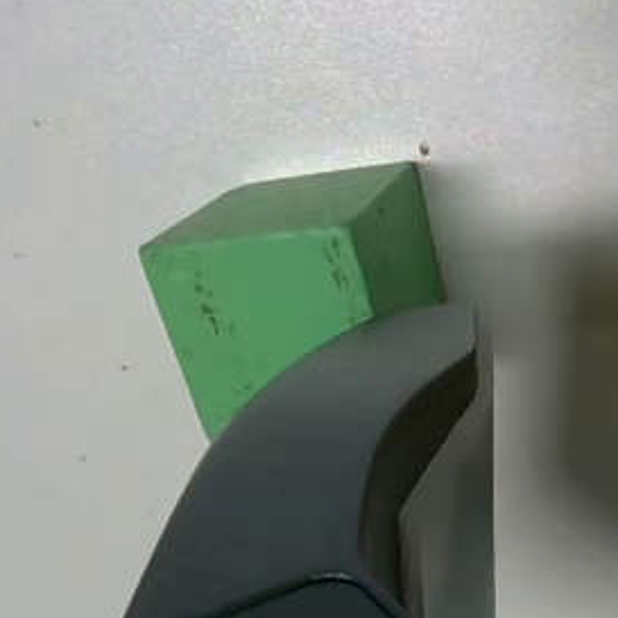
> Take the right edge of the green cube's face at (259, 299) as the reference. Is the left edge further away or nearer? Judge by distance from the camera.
Further away.
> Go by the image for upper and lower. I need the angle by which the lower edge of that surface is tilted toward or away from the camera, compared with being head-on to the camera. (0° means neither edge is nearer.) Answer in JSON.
{"direction": "away", "degrees": 27}
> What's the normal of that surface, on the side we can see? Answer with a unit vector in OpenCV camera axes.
(-0.39, 0.41, -0.82)
